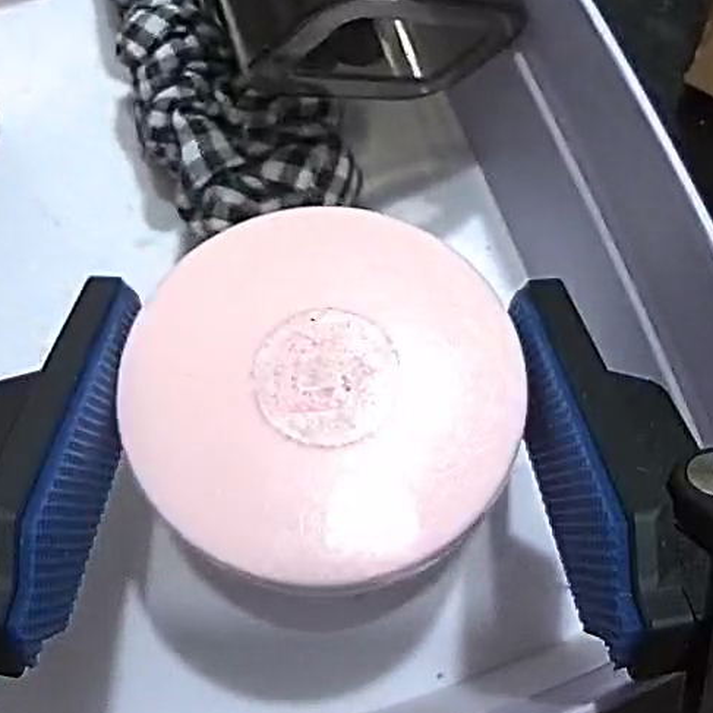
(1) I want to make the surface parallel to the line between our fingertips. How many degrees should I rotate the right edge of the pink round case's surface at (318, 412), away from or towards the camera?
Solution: Turn it away from the camera by 1°
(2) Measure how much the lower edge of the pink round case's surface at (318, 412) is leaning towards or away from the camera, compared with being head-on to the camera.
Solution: Towards by 16°
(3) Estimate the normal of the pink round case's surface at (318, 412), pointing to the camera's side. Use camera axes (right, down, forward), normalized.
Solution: x=0.01, y=-0.33, z=-0.94
